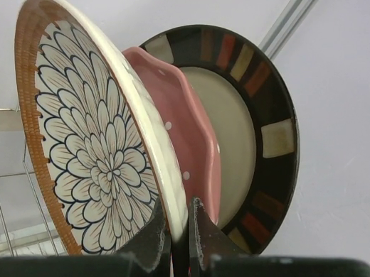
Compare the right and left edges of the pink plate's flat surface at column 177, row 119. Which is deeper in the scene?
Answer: The left edge
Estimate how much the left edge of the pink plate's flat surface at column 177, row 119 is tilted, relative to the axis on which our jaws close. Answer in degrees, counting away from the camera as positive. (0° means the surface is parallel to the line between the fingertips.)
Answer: 41
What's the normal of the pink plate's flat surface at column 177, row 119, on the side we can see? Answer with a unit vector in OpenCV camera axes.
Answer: [-0.65, -0.04, -0.76]
